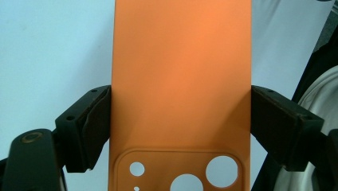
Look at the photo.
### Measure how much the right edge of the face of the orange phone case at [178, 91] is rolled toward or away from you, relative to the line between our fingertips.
1 deg away from me

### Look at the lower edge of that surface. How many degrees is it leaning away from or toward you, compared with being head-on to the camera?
3 deg toward me

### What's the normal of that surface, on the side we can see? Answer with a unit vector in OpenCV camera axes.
x=0.01, y=-0.03, z=-1.00

